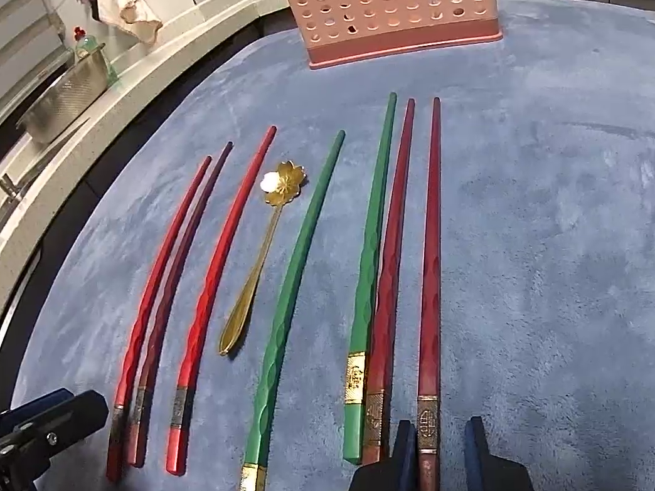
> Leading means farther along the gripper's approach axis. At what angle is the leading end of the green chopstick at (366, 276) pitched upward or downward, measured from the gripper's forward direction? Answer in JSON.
{"direction": "up", "degrees": 47}
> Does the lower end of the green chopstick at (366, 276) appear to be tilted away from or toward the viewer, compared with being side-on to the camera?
toward
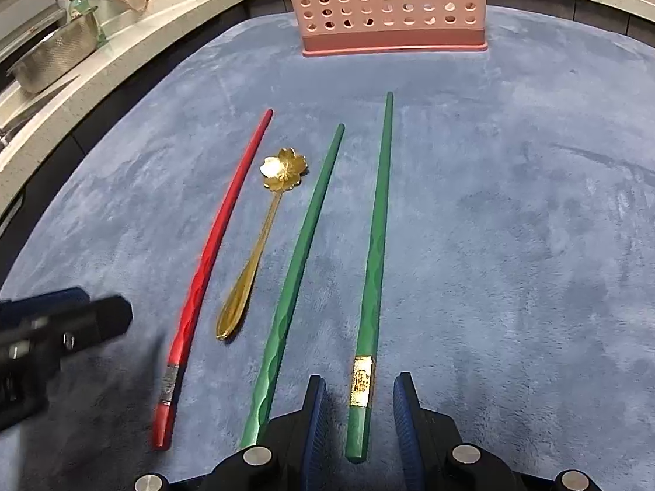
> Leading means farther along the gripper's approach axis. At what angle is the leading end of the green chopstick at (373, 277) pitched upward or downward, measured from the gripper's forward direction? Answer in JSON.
{"direction": "up", "degrees": 45}
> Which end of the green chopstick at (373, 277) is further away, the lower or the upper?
the upper end
